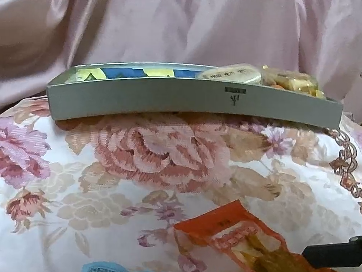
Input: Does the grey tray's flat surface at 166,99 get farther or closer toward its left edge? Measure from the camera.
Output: closer
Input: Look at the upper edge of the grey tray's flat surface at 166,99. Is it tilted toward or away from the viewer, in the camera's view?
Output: toward
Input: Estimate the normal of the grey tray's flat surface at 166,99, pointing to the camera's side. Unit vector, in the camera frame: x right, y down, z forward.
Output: [0.22, 0.44, -0.87]
